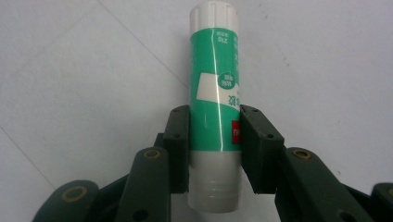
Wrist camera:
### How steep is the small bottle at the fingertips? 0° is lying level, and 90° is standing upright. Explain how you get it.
Ends: upper 212,1; lower 217,212
Axis, lower to upper (right, down, forward): x=-0.02, y=-1.00, z=0.07
Up: x=0.05, y=-0.11, z=-0.99
Result: 3°

